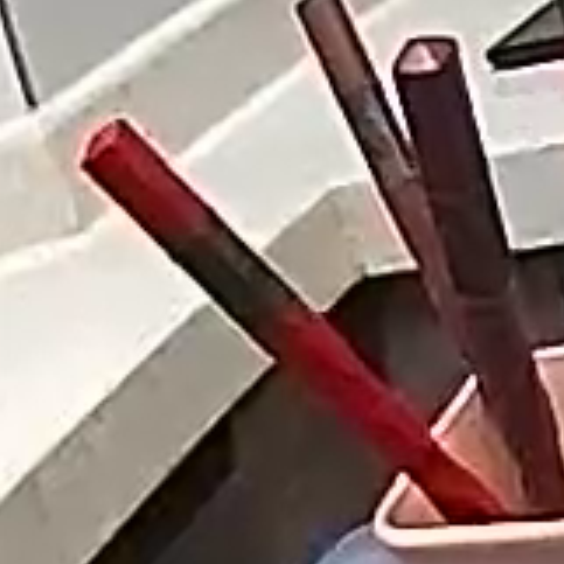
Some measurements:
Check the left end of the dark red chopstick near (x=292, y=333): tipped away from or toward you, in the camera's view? toward
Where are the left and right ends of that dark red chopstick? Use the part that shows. (x=90, y=132) and (x=499, y=531)
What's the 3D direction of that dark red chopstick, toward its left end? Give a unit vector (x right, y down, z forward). [-0.67, -0.63, -0.39]
